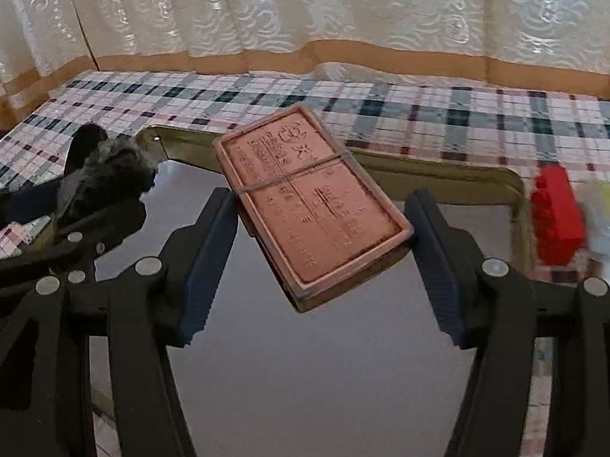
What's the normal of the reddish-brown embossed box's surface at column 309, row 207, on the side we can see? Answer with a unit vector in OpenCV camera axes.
(-0.09, -0.48, -0.87)
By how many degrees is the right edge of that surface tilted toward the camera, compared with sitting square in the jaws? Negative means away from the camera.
4
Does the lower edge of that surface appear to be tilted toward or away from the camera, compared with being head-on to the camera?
toward
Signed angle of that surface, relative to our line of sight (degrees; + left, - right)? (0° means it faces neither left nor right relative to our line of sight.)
6
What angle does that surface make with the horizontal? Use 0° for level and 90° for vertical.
10°
